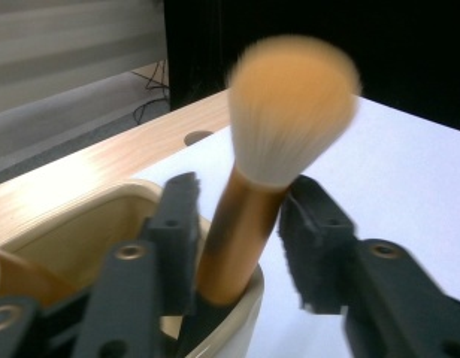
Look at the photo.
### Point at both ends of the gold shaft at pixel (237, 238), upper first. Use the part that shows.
(262, 177) and (211, 303)

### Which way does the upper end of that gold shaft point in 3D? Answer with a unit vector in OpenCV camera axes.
x=0.35, y=-0.92, z=-0.20

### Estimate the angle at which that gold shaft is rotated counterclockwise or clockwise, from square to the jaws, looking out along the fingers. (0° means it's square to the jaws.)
CW by 20 deg.

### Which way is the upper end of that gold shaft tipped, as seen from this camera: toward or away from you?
Toward.

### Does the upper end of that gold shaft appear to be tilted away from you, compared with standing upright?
Yes.

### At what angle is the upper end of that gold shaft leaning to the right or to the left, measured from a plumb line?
Right by 17 deg.

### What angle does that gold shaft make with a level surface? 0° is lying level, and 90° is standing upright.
61 deg.

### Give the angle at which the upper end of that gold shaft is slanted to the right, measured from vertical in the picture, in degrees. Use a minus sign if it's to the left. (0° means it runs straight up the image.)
22

